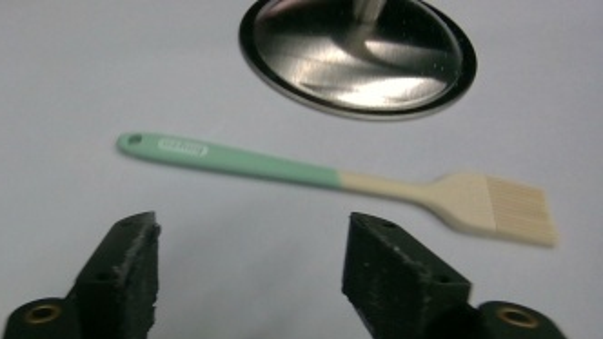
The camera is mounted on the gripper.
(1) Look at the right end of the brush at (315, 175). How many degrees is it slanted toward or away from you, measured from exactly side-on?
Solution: 6° away from me.
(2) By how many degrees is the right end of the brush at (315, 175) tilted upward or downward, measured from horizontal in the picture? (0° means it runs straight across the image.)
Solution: 10° downward.
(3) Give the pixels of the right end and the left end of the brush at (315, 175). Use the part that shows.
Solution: (564, 220) and (117, 140)
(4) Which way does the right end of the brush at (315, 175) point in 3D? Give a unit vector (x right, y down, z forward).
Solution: (0.98, 0.19, 0.05)
